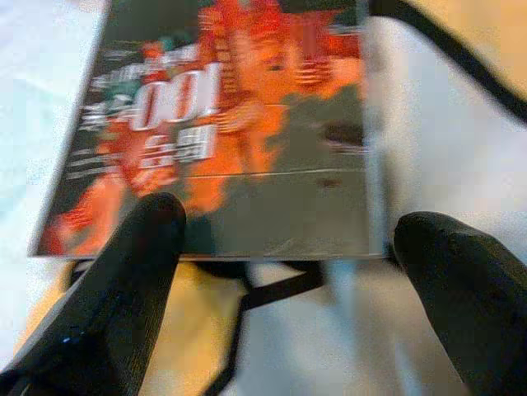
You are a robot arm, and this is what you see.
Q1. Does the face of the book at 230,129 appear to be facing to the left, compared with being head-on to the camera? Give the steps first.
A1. Normal (right, down, forward): [-0.27, -0.33, -0.90]
Result: yep

